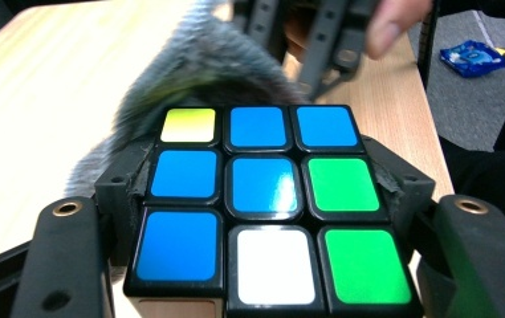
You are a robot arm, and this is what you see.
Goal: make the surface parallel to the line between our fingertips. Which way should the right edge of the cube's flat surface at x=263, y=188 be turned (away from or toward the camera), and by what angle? turn it 2° away from the camera
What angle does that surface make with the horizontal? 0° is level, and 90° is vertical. 8°
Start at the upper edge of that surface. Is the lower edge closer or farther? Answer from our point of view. closer
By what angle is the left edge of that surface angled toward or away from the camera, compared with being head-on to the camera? 4° toward the camera
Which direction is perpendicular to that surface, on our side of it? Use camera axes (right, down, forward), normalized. [0.02, -0.64, -0.77]
